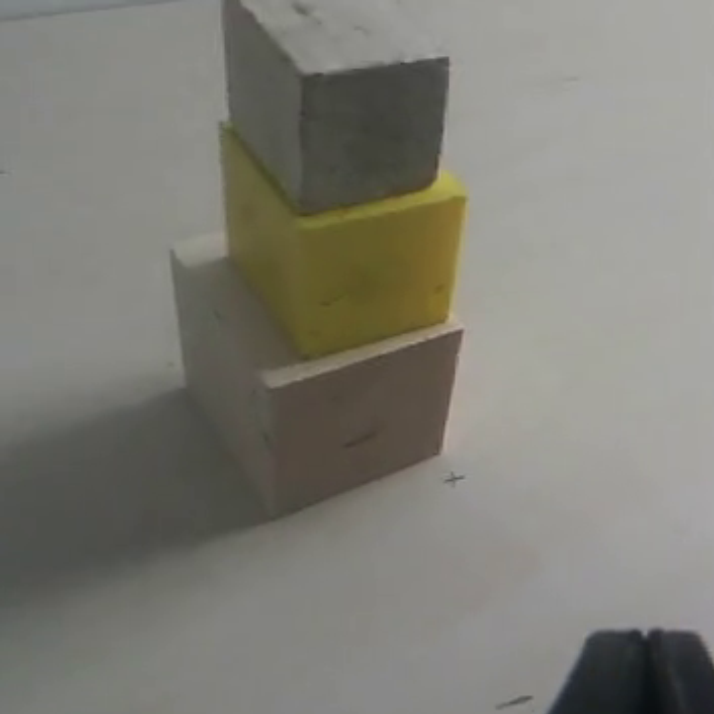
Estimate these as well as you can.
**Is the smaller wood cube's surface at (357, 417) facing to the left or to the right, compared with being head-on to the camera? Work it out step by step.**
Normal (right, down, forward): (0.47, 0.66, -0.59)
Result: Right

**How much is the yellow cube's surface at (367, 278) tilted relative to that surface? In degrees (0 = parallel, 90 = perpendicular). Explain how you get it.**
Normal (right, down, forward): (0.43, 0.66, -0.61)
Other normal: (0.47, 0.66, -0.59)
Result: 3 degrees

